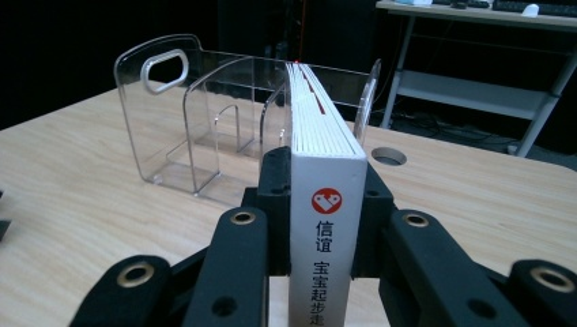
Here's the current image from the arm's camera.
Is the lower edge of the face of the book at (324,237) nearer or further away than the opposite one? further away
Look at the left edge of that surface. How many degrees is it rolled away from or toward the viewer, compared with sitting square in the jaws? 0°
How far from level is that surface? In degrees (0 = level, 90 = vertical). 79°
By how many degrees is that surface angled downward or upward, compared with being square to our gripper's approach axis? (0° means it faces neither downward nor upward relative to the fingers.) down by 5°
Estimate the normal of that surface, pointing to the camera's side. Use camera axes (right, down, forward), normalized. x=0.00, y=0.39, z=-0.92
